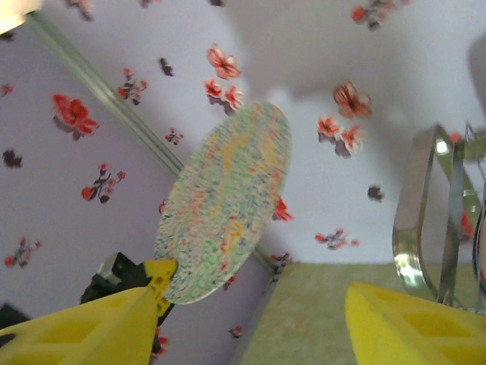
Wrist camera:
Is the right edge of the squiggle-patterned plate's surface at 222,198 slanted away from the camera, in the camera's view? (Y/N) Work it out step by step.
Normal (right, down, forward): [-0.76, -0.42, -0.50]
Result: N
